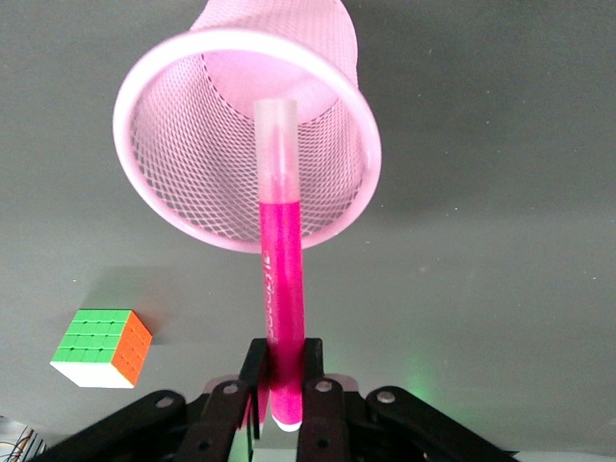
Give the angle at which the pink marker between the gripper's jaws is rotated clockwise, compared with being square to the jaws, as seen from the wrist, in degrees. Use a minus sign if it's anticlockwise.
0
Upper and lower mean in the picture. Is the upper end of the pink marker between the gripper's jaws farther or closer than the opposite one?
Closer
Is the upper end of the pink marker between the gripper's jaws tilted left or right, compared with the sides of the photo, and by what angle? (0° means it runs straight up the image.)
Left by 3°
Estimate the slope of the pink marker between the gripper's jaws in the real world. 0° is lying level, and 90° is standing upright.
34°
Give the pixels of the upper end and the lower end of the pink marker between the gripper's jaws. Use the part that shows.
column 275, row 99 and column 290, row 430
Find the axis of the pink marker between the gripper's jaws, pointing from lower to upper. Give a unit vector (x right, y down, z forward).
(-0.03, -0.98, -0.21)
